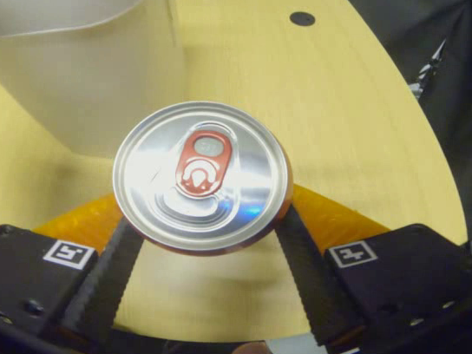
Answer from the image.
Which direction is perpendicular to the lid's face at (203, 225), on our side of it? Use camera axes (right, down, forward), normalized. (0.05, -0.05, -1.00)
